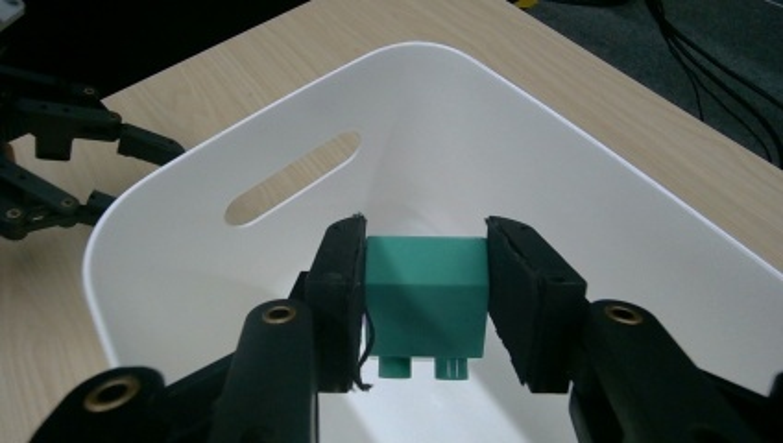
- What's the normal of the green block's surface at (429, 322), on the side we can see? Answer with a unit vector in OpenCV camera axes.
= (-0.04, 0.26, -0.96)
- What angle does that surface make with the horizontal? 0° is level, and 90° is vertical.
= 44 deg
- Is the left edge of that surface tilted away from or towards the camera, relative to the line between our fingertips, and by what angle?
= 3 deg away
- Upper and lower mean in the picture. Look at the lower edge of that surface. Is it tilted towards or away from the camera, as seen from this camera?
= Away
